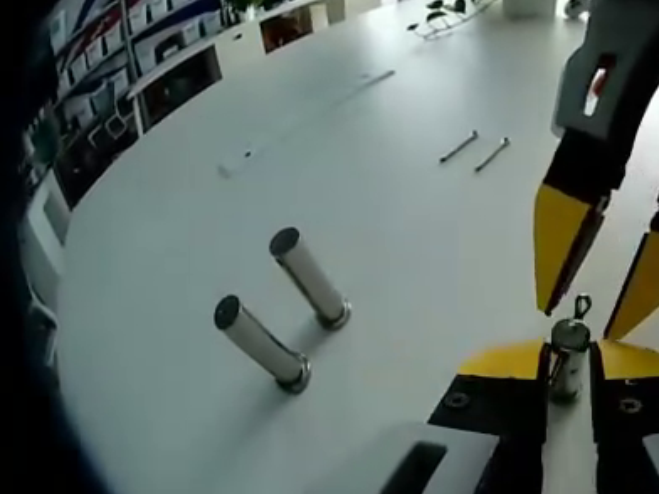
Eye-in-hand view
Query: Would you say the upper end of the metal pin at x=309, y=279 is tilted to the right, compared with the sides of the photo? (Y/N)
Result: N
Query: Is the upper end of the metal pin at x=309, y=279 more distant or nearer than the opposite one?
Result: nearer
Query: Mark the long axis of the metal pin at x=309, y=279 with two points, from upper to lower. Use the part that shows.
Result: x=277, y=232 and x=344, y=324
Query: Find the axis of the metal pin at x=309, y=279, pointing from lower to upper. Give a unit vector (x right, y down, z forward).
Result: [-0.41, -0.66, -0.62]
